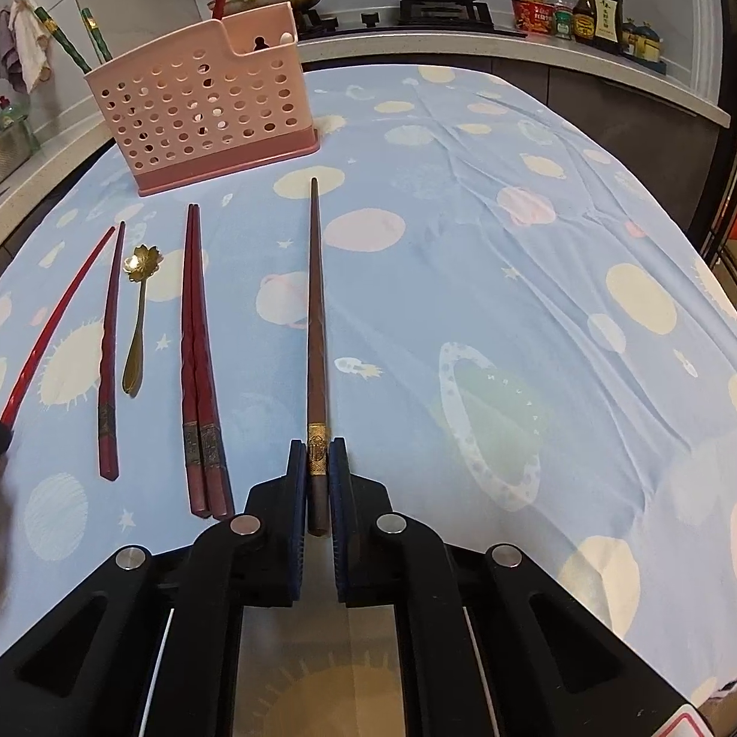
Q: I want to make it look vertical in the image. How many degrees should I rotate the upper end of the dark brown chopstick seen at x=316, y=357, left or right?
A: Turn it 1 degree right.
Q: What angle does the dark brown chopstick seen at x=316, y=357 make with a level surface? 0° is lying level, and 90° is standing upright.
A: 3 degrees.
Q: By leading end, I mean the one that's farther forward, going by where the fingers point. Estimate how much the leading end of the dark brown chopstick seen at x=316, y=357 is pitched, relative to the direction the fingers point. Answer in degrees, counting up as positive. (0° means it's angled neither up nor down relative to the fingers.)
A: 37
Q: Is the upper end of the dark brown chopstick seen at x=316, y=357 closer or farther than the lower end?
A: Farther.
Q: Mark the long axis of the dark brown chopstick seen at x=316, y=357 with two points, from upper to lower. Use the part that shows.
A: x=314, y=178 and x=319, y=536
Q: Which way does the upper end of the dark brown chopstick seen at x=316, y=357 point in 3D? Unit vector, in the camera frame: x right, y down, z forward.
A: x=-0.10, y=-0.80, z=0.59
